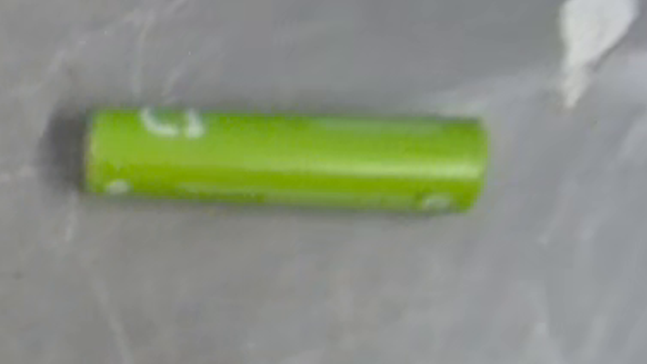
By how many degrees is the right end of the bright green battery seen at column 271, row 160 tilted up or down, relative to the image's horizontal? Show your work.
Ends: right column 485, row 173; left column 84, row 149
Result: Down by 3°.
